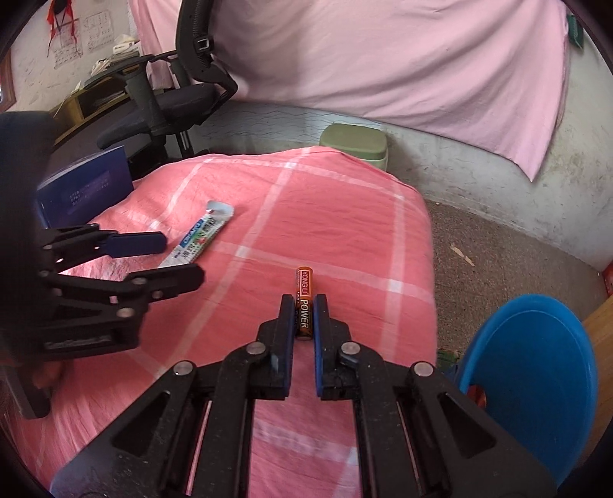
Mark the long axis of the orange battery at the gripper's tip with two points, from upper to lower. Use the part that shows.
305,266 and 304,339
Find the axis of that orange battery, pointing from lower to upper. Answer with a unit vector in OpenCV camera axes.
x=0.01, y=-0.75, z=0.66
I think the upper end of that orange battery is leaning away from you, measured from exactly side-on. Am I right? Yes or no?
Yes.
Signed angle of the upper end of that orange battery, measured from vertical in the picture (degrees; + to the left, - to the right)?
-1
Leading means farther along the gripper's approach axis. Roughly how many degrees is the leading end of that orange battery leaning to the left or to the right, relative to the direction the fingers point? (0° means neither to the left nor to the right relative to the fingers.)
1 deg right.
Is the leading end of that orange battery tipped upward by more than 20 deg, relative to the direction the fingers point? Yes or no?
Yes.
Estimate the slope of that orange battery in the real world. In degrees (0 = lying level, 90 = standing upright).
0 deg.
